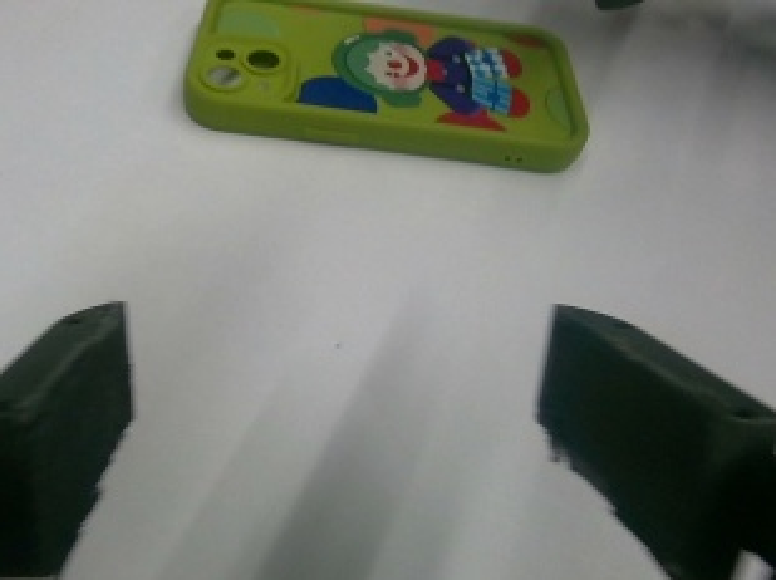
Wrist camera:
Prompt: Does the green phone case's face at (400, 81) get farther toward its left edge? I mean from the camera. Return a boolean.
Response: False

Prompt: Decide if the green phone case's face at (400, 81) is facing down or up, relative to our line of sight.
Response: Up

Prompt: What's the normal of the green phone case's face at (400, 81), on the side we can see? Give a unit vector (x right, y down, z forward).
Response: [0.25, -0.54, -0.80]

